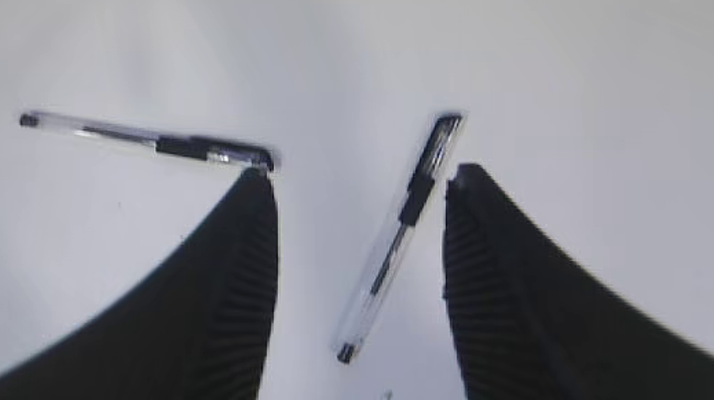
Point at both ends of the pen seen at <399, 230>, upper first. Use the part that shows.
<454, 112> and <338, 360>
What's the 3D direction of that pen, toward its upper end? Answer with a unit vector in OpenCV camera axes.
[0.42, -0.88, -0.23]
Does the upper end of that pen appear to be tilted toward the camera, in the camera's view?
Yes
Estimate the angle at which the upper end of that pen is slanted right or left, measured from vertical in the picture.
Right by 25 deg
